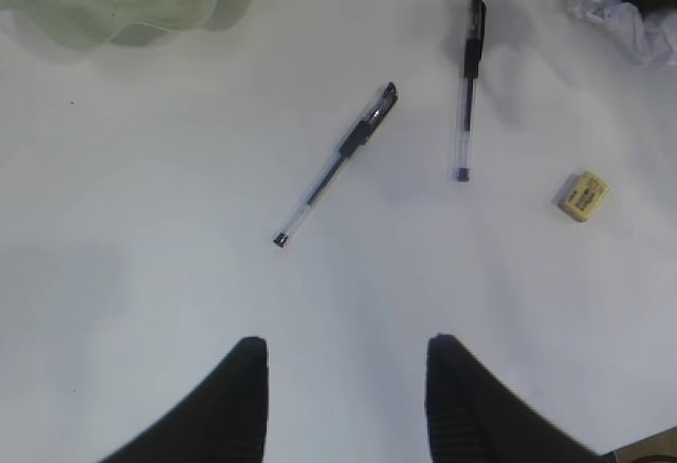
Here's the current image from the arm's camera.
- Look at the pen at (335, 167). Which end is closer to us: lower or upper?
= lower
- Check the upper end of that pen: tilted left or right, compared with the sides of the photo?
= right
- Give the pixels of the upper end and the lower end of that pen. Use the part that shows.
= (396, 86) and (277, 245)
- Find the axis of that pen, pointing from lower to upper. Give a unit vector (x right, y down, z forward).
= [0.59, -0.80, 0.13]
